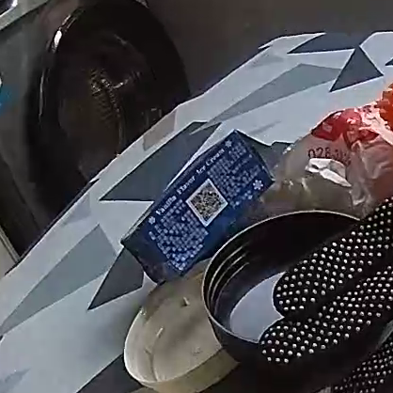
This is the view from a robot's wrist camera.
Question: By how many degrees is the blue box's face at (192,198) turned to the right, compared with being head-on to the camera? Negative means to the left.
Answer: 16

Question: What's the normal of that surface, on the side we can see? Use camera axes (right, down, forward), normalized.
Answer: (0.28, -0.10, -0.95)

